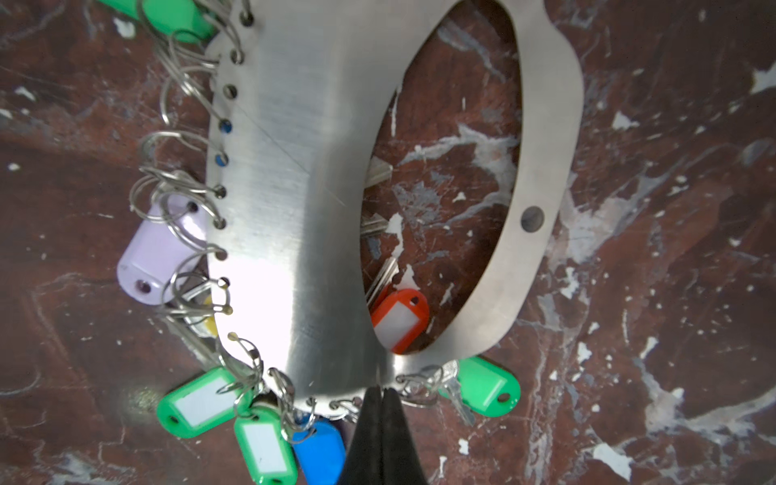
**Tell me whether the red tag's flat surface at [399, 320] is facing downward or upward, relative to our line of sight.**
downward

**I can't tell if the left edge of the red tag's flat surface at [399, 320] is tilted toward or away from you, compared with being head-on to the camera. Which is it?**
toward me

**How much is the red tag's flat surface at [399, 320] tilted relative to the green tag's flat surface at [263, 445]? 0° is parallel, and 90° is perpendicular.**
8 deg

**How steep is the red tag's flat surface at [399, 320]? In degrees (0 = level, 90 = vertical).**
4 deg

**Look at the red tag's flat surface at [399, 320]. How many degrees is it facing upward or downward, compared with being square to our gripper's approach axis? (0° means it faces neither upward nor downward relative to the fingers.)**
upward by 14 deg

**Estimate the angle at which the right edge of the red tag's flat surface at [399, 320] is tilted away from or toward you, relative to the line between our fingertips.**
away from me by 3 deg

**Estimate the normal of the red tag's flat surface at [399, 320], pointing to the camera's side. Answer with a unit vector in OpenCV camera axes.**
[0.09, 0.21, -0.97]

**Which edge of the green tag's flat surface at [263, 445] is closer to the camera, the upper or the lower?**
the upper edge

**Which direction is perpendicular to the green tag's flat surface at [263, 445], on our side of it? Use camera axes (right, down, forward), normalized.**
[-0.03, 0.28, -0.96]

